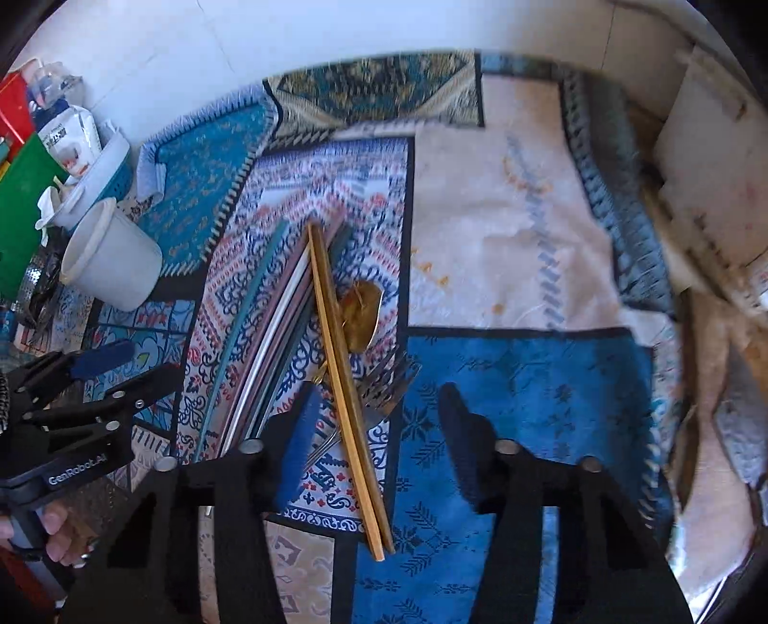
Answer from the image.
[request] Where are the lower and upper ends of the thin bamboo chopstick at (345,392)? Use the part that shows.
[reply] (386,559) and (313,221)
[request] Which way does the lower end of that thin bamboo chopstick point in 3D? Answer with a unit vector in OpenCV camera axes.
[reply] [0.23, 0.91, -0.34]
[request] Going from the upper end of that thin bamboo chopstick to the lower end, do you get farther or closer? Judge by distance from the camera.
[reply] closer
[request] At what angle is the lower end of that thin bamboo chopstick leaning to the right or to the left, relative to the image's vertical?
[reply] right by 12 degrees
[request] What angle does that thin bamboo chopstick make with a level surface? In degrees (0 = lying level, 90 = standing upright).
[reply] 2 degrees
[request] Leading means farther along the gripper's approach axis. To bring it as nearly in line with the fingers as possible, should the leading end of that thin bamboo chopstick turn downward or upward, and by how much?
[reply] turn it down by 56 degrees
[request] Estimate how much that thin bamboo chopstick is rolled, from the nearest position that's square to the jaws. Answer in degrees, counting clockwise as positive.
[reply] -16
